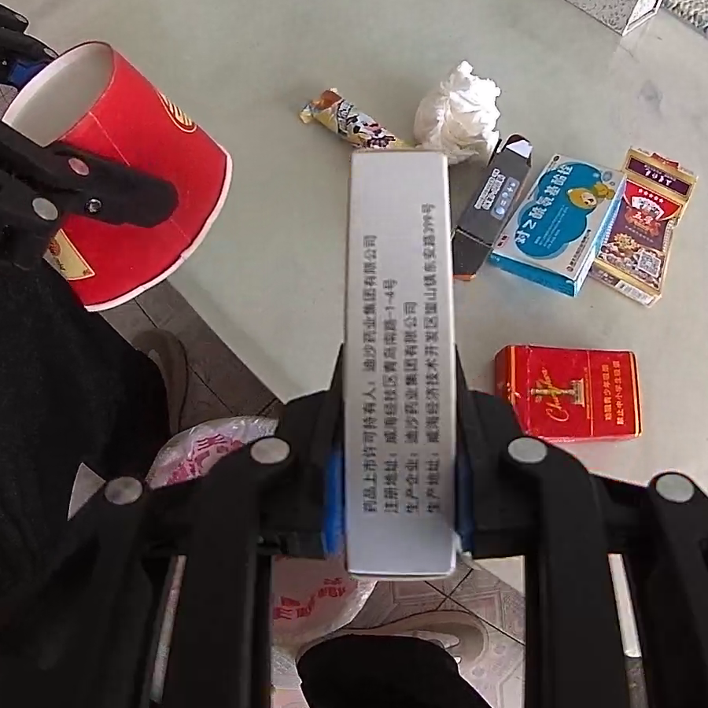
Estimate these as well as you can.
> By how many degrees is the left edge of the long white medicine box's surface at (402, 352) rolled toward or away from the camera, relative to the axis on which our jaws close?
0 degrees
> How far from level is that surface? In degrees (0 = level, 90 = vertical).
12 degrees
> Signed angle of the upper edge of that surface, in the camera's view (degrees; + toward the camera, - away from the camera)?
-6
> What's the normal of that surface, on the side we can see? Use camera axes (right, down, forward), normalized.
(-0.09, -0.10, -0.99)
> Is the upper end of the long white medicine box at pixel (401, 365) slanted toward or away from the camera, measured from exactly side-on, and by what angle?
5 degrees away
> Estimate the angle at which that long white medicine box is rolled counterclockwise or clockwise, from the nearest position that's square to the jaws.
0 degrees
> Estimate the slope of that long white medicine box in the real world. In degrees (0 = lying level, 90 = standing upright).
11 degrees
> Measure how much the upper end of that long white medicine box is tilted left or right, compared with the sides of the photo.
0 degrees
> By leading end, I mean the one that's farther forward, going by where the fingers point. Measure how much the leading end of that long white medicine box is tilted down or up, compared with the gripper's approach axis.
56 degrees up
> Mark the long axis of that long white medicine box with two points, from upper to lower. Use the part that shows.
(400, 149) and (401, 578)
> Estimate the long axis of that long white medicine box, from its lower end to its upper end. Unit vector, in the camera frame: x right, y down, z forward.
(0.02, -0.99, 0.10)
